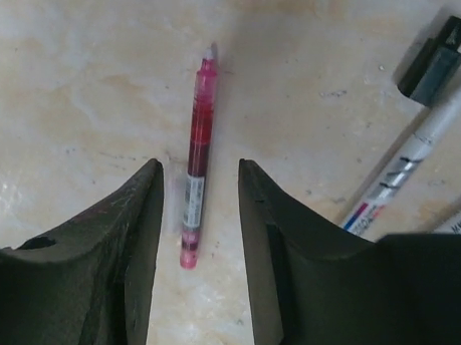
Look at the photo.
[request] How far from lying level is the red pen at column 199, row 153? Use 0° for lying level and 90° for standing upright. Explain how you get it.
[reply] Ends: upper column 210, row 44; lower column 187, row 268
Axis, lower to upper (right, down, forward): [0.12, -0.86, -0.49]
Up: [-0.16, 0.50, -0.85]
Result: 2 degrees
